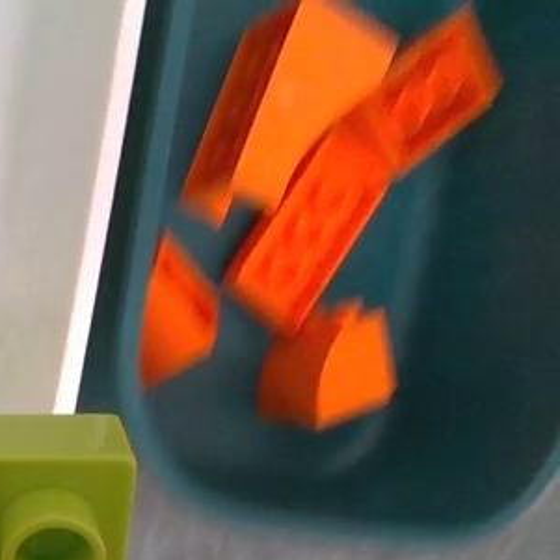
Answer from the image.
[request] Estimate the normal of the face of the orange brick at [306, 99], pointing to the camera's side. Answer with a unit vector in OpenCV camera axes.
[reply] (0.60, -0.11, -0.80)
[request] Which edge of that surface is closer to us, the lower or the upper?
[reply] the lower edge
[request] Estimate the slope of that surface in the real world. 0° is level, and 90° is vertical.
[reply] 3 deg
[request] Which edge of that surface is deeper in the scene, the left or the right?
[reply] the right edge
